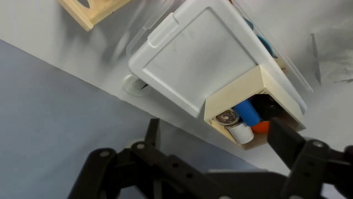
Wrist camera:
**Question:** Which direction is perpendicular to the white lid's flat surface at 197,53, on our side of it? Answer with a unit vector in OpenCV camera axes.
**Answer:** x=-0.07, y=0.68, z=-0.73

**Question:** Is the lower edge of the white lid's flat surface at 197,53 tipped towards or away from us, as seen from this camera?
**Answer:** away

